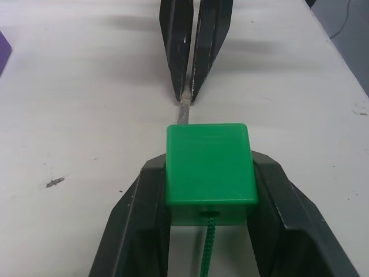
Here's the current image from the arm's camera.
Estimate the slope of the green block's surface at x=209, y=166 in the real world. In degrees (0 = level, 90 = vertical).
6 degrees.
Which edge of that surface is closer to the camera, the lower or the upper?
Lower.
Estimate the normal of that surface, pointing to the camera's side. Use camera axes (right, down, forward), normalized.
(-0.05, -0.50, -0.86)
